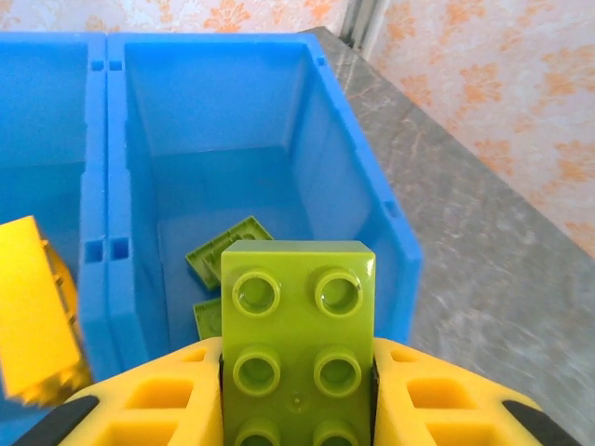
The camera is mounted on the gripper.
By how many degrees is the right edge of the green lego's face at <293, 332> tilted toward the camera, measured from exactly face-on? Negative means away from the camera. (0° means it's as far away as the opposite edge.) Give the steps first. Normal (right, down, forward): (0.02, 0.03, -1.00)
Result: 0
